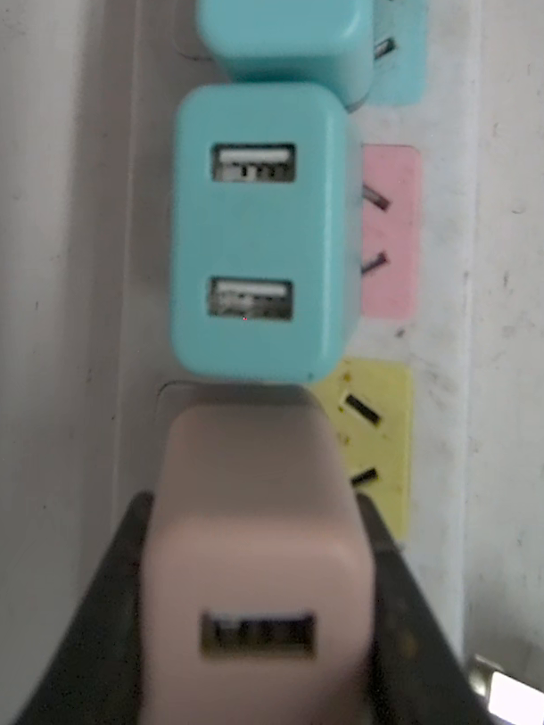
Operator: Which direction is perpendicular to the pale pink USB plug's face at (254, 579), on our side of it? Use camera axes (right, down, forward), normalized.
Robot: (0.01, 0.30, -0.95)
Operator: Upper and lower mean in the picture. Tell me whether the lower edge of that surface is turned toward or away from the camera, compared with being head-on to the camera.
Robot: Away from the camera
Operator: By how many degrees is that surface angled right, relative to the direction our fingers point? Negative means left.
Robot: -2
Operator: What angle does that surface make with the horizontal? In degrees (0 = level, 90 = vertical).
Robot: 12 degrees
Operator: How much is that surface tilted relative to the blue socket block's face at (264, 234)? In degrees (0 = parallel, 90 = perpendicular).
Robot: 11 degrees
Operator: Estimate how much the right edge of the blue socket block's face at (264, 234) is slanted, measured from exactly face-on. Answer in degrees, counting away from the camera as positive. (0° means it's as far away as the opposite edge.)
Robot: -11
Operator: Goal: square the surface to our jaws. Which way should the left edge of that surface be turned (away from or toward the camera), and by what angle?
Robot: Turn it toward the camera by 13 degrees
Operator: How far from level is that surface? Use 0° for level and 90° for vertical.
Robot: 2 degrees
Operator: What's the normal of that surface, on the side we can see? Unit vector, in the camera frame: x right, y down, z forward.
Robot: (-0.17, 0.22, -0.96)
